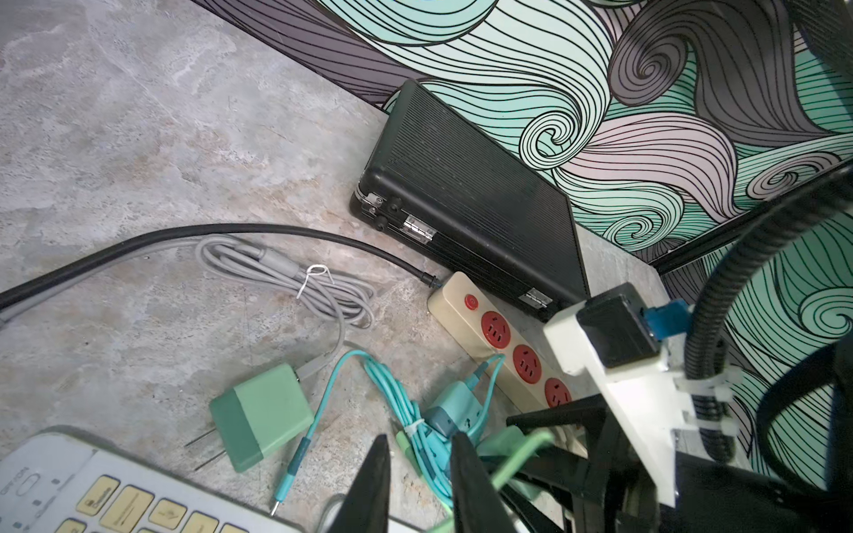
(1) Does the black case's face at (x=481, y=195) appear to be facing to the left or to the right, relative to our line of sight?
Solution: Right.
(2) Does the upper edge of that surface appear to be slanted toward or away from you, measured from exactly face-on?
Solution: Away.
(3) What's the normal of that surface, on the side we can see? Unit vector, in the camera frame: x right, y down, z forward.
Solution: (0.51, -0.49, -0.71)
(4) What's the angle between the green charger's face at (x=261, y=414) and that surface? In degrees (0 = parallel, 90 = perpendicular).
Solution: 3°.
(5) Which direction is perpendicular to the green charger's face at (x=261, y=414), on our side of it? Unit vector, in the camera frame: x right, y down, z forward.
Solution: (0.48, -0.47, -0.74)
